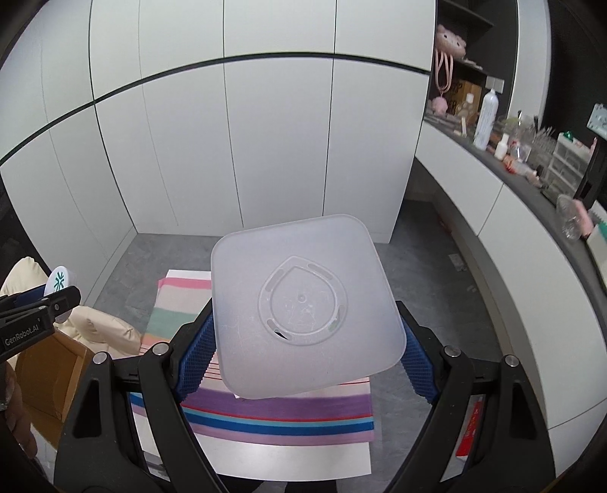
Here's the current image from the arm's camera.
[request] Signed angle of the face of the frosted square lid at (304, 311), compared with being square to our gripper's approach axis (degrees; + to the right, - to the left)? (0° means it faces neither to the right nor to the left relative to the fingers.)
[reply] -2
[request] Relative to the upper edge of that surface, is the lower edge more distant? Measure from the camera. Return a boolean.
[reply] False
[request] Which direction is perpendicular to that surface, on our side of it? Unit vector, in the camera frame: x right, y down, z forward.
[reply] (-0.02, -0.46, -0.89)
